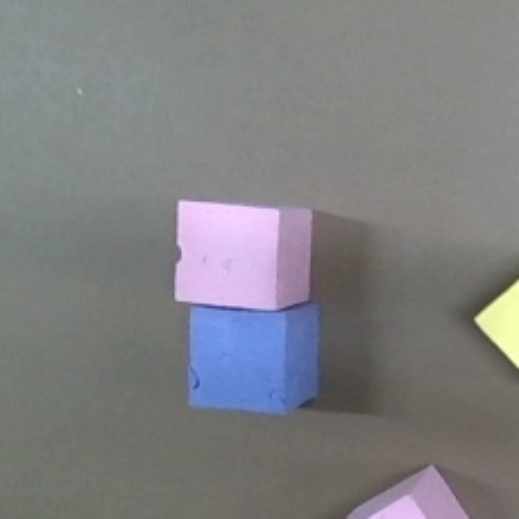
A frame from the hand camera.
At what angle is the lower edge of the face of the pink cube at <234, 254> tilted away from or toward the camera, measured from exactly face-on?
away from the camera by 4 degrees

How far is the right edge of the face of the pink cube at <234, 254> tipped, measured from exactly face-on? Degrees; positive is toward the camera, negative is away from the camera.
25

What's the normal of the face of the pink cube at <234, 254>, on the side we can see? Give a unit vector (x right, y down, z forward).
[-0.40, 0.06, -0.92]

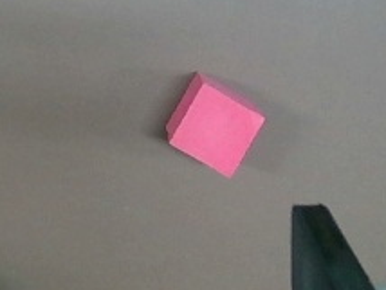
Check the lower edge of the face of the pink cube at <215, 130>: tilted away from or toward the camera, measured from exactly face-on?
away from the camera

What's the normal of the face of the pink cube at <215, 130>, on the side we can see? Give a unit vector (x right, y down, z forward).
[0.08, 0.25, -0.97]

